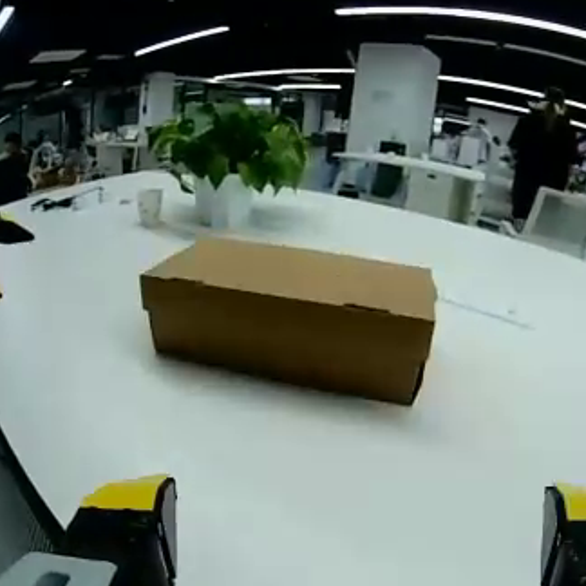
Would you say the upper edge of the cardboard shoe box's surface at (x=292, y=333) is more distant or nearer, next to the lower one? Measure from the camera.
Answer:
nearer
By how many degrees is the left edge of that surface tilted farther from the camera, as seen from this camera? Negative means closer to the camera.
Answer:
20
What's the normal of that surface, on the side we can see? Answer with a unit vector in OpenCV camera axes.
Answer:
x=-0.30, y=0.42, z=-0.85
